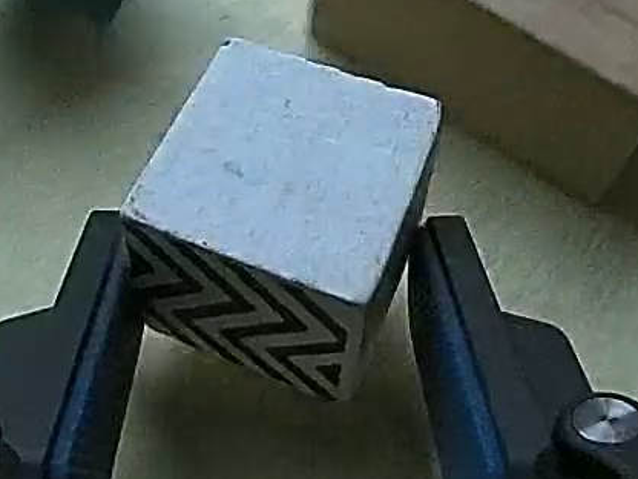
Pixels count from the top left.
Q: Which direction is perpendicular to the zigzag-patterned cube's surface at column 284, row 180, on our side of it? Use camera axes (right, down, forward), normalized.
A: [0.07, -0.49, -0.87]
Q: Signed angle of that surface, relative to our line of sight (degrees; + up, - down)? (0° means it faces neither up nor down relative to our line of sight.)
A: 33
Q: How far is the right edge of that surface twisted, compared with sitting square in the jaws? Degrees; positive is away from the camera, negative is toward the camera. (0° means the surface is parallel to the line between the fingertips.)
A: 1
